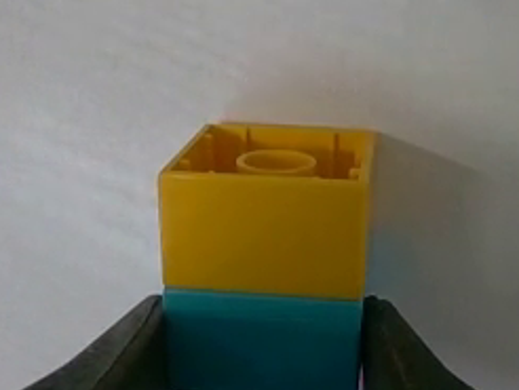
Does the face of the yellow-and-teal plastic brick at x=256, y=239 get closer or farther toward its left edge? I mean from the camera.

Farther

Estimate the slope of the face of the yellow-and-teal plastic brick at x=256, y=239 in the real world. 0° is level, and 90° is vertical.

6 deg

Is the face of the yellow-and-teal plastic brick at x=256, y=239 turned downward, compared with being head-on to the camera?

Yes

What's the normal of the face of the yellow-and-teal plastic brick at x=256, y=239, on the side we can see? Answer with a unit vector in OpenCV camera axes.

[-0.18, 0.33, -0.92]

